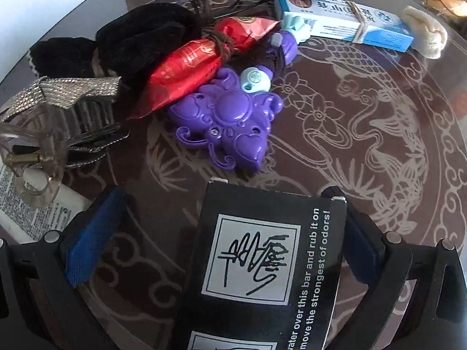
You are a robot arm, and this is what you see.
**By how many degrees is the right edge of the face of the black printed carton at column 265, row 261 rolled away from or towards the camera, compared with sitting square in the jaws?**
0 degrees.

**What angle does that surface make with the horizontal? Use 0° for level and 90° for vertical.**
1 degree.

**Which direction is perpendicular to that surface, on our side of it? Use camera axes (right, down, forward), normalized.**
[0.04, -0.32, -0.95]

